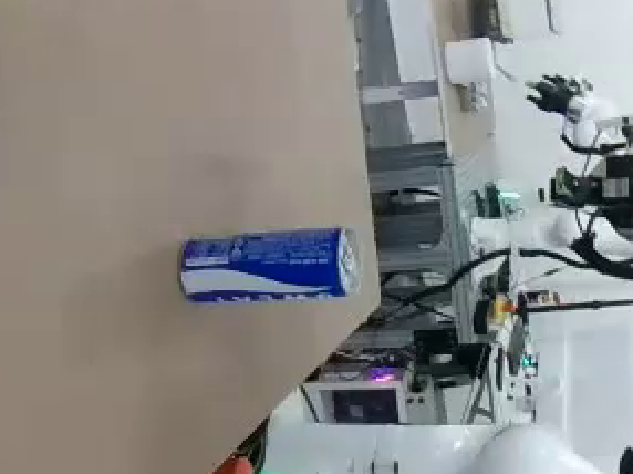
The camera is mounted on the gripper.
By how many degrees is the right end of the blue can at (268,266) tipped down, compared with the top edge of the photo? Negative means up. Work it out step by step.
Ends: right (356,257); left (180,276)
Result: -6
